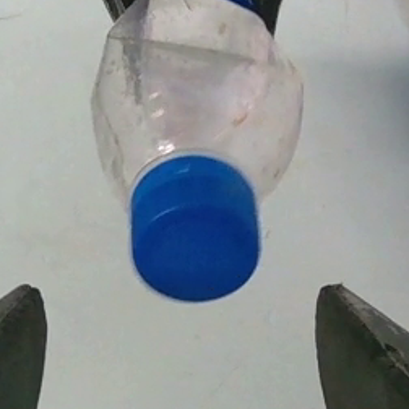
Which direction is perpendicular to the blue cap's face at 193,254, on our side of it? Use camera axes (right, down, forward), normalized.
(0.06, 0.33, -0.94)
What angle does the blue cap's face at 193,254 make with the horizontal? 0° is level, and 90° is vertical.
33°
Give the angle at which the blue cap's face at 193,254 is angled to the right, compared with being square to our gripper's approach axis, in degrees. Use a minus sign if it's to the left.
2
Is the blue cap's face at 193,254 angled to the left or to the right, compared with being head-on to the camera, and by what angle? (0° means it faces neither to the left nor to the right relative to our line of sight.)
to the right by 3°
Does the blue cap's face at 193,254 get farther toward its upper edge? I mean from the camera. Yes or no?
no
